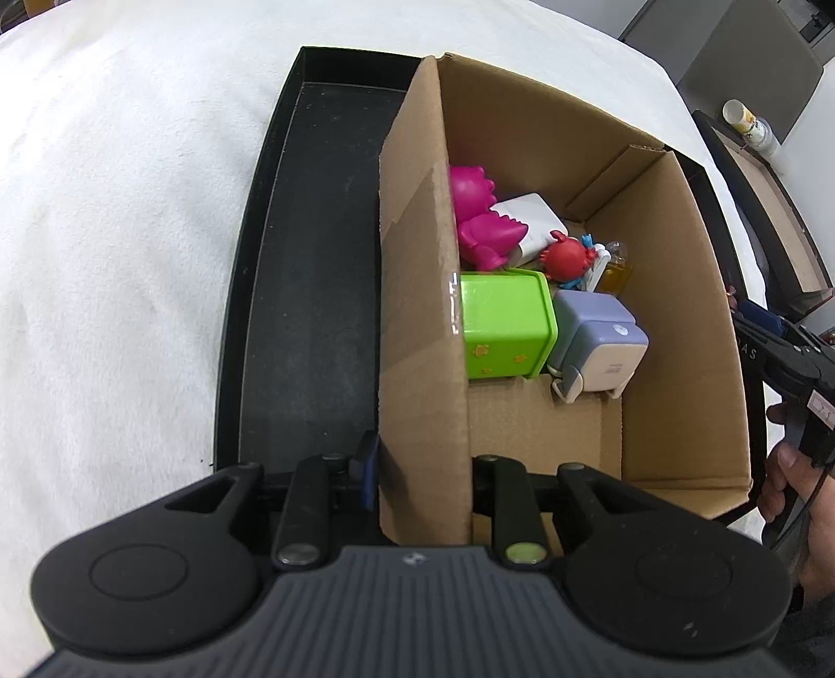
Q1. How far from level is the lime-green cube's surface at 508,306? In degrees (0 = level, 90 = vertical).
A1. 6 deg

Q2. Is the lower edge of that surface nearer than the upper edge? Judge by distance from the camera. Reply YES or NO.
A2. YES

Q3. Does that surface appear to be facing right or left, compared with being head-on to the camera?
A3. right

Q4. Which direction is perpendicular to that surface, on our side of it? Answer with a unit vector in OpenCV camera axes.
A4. x=0.15, y=-0.37, z=-0.92

